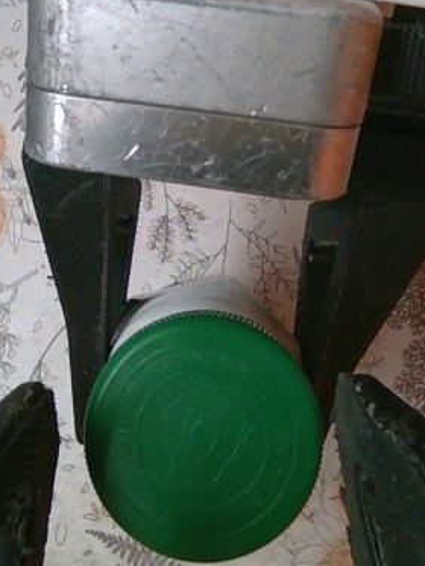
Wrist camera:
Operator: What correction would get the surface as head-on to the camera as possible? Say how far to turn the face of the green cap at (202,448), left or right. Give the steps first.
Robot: Normal (right, down, forward): (0.01, 0.04, -1.00)
Result: 0°.
